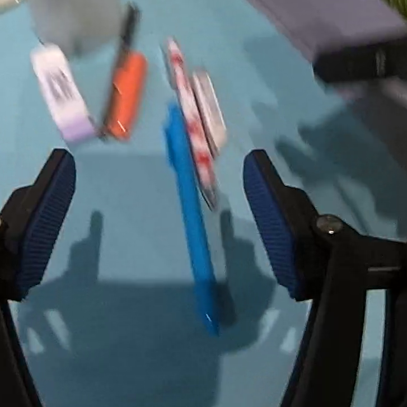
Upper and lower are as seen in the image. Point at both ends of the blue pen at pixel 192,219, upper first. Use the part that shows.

170,102 and 214,335

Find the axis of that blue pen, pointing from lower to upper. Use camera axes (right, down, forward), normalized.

x=-0.19, y=-0.91, z=0.36

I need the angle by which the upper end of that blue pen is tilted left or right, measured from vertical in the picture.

left by 11°

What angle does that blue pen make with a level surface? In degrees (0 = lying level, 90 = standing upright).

2°

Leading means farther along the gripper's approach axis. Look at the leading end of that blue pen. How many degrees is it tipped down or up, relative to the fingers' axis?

up by 30°

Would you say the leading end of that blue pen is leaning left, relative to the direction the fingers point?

yes

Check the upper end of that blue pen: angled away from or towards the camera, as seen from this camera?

away

